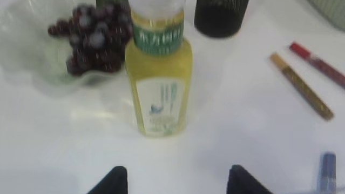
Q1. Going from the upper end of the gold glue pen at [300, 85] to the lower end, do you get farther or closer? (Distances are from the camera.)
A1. Closer

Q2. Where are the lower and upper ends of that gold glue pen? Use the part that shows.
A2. [330, 119] and [272, 54]

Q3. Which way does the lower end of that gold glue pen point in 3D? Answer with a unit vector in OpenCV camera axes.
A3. (0.43, 0.75, -0.51)

